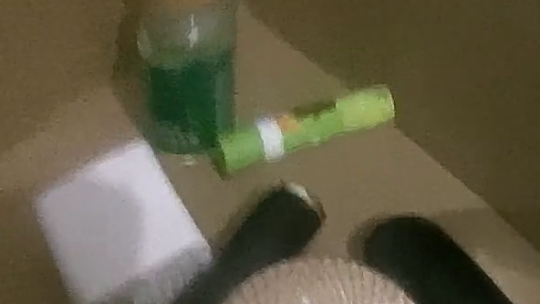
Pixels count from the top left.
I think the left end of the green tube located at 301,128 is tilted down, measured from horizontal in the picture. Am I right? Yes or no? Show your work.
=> Ends: left 210,162; right 394,100
Result: yes
